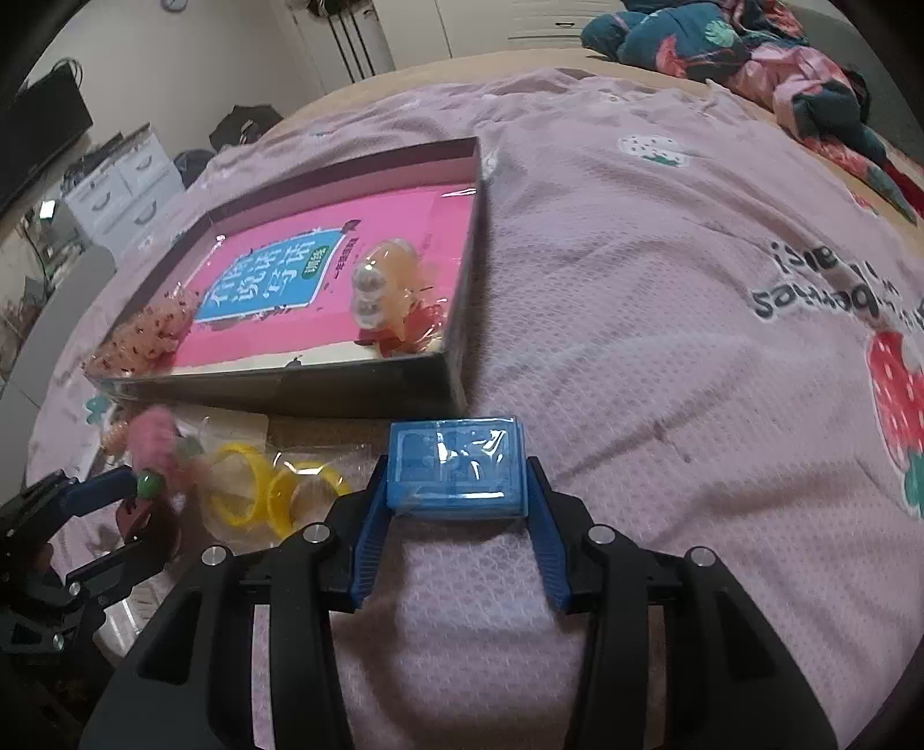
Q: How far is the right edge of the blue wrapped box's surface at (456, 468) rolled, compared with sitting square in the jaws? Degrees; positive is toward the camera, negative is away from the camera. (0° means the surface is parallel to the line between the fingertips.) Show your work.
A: Normal (right, down, forward): (-0.10, -0.54, -0.83)
Line between the fingertips: (1.00, 0.00, 0.01)
Result: 6
